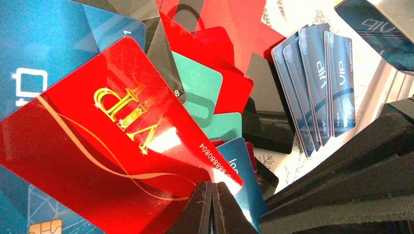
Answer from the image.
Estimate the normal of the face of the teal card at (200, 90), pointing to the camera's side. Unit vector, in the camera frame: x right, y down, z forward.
x=0.59, y=0.07, z=-0.80

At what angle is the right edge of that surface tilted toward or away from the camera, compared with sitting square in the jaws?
38° away

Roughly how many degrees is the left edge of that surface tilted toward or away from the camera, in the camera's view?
35° toward

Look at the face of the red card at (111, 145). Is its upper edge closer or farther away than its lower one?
closer

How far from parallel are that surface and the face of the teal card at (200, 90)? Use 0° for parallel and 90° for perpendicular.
7°

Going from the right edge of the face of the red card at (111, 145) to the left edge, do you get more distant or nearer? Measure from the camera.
nearer

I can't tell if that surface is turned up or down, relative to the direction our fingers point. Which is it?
up

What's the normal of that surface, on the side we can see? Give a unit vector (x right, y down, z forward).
x=0.54, y=0.19, z=-0.82

